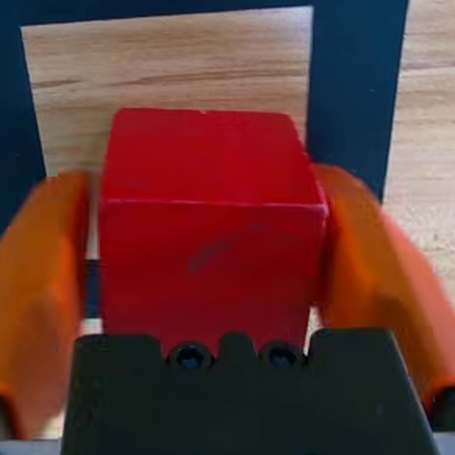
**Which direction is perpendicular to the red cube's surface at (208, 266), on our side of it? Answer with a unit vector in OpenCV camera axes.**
(0.05, 0.53, -0.85)

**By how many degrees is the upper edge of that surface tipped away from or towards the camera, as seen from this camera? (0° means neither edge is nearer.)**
35° towards the camera

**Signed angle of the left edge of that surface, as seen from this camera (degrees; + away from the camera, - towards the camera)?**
-1

